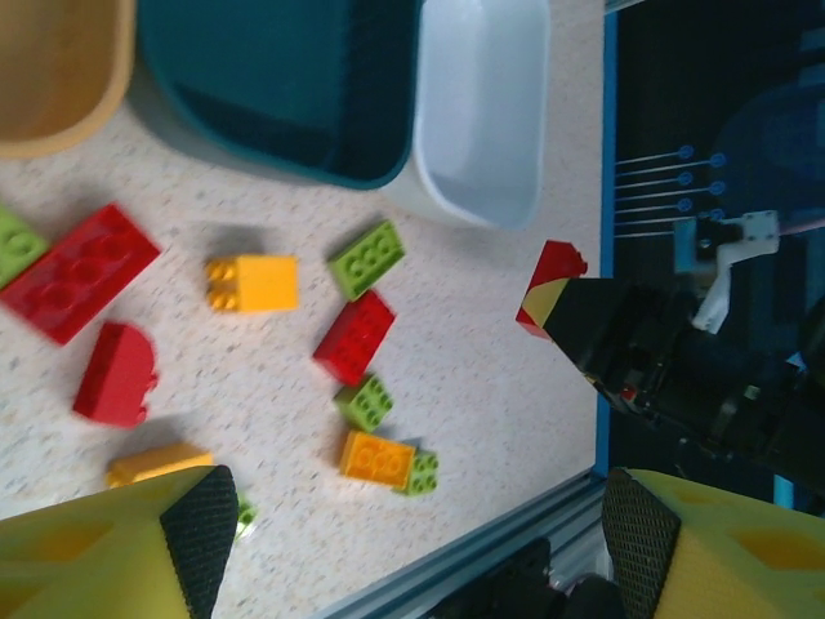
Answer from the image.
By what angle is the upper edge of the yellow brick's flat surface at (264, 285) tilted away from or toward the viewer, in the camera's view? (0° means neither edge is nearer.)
0 degrees
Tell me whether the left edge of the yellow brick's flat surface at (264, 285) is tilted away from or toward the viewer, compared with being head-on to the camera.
Toward the viewer
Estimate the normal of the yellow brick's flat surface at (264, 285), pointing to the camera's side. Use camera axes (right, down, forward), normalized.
(0.73, 0.03, -0.68)
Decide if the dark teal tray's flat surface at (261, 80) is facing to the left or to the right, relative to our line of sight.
To the right
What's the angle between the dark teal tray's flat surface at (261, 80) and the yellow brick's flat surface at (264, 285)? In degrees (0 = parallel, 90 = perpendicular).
1 degree
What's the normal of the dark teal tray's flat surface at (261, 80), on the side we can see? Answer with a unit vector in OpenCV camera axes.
(0.73, 0.02, -0.68)
